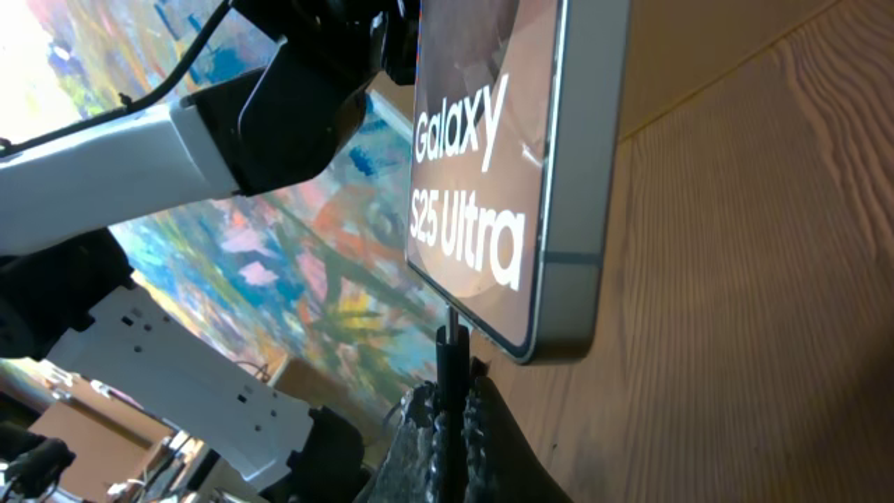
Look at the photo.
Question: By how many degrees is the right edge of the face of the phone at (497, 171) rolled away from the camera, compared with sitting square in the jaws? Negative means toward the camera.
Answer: -73

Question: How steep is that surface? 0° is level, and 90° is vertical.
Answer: 36 deg.

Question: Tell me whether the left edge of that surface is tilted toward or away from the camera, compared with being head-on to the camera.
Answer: Away from the camera.

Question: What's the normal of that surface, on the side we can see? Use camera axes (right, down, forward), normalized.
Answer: x=-0.96, y=-0.04, z=-0.29

